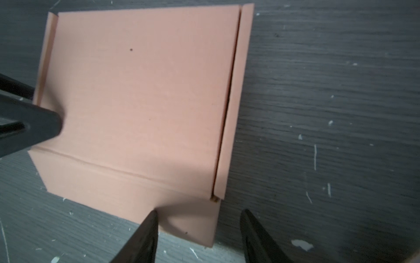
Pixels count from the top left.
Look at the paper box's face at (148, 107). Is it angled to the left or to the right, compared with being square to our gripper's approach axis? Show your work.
Normal (right, down, forward): x=-0.18, y=-0.07, z=-0.98
Fingers: x=-0.07, y=-0.44, z=0.89
Result: Left
